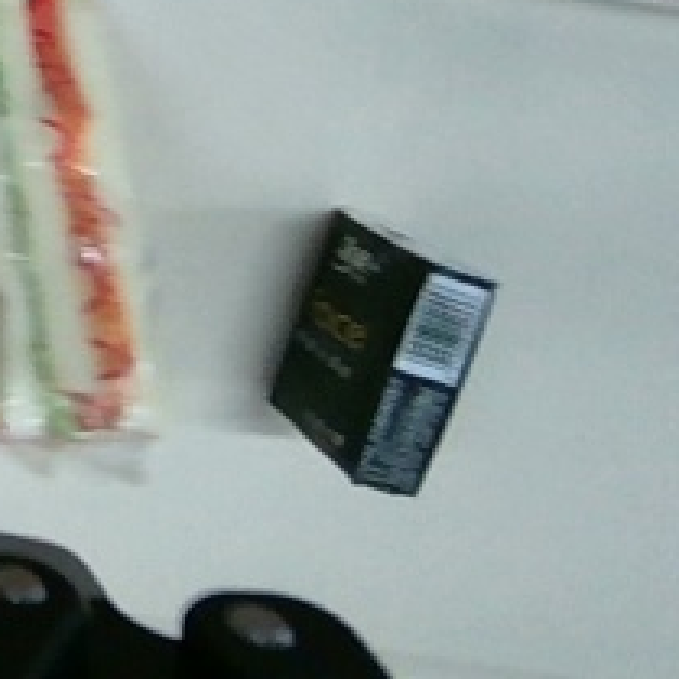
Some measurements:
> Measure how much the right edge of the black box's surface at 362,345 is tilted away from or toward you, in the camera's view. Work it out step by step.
Normal (right, down, forward): (-0.78, -0.20, -0.59)
Result: 52° toward
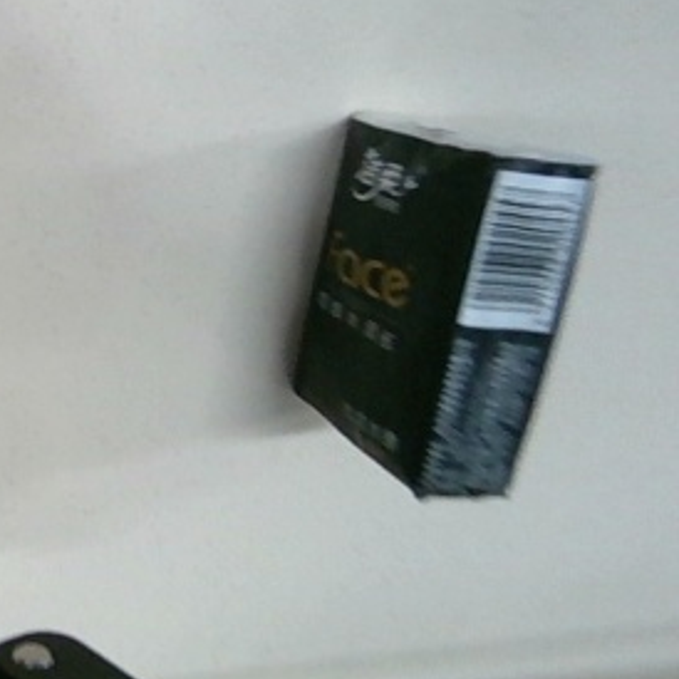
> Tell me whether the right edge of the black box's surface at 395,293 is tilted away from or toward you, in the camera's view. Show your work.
Normal (right, down, forward): (-0.82, -0.03, -0.58)
Result: Toward
